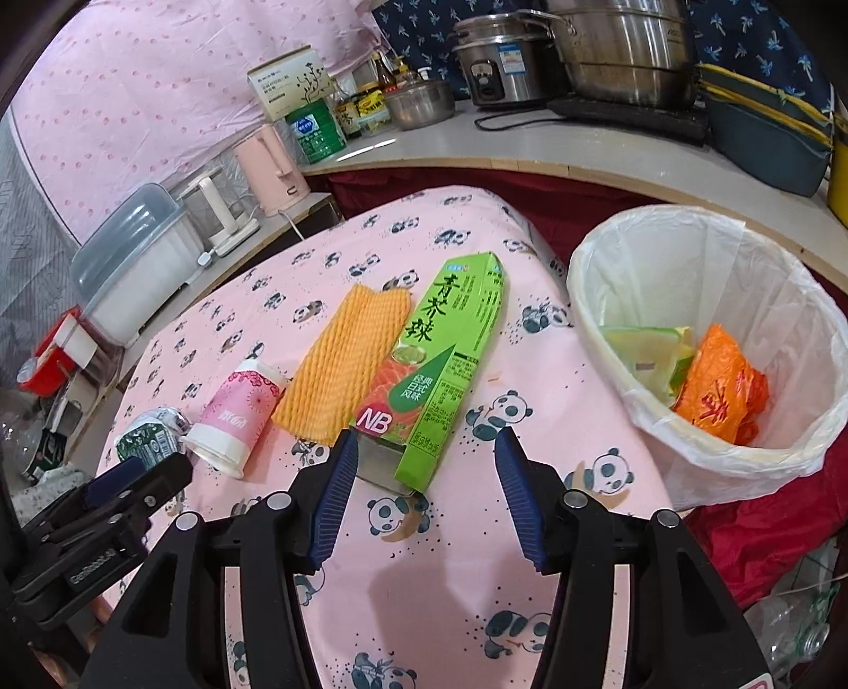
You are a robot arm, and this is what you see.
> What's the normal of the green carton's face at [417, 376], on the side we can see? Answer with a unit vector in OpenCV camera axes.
(-0.23, -0.63, -0.74)
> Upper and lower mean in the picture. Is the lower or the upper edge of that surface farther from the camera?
The upper edge.
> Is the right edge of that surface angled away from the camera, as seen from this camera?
No.
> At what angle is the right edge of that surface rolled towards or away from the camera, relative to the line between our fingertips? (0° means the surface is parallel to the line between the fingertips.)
13° towards the camera.
